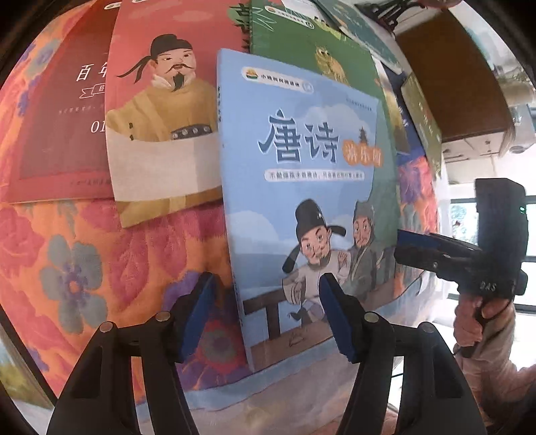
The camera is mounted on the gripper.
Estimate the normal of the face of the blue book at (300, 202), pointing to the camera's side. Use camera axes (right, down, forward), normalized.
[0.44, 0.05, -0.90]
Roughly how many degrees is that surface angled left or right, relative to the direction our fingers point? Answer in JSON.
{"direction": "right", "degrees": 25}
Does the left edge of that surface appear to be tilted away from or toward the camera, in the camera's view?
Toward.
